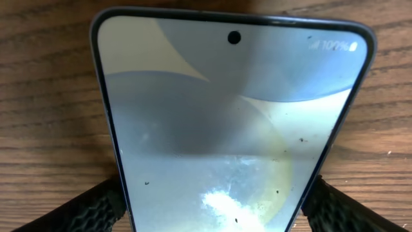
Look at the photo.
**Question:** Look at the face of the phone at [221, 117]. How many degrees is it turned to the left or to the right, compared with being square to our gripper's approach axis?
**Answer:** 0°

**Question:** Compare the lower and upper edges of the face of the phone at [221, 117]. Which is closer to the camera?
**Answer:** upper

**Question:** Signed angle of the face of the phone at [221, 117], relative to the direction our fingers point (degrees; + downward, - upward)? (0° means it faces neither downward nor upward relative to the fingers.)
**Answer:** 1

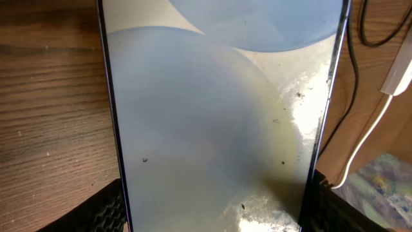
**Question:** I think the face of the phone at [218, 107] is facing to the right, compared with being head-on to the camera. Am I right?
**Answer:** yes

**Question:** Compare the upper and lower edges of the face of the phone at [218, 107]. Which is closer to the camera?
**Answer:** upper

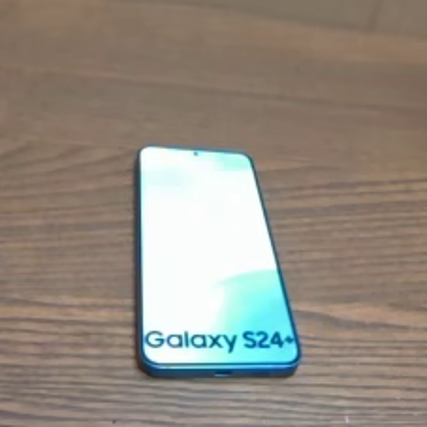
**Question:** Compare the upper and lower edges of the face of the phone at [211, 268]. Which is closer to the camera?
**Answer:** lower

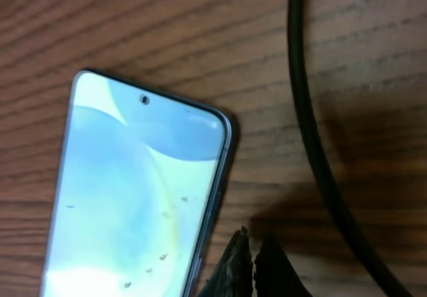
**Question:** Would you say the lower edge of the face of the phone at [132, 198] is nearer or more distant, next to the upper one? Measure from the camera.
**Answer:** more distant

